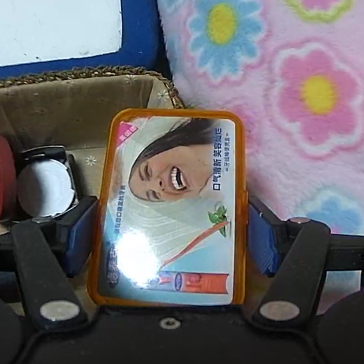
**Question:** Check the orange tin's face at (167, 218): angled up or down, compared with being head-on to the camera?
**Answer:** Up.

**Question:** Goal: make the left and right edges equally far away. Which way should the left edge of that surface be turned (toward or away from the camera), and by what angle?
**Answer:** Turn it toward the camera by 5°.

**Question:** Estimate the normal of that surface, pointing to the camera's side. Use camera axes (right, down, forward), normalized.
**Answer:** [-0.05, -0.32, -0.95]

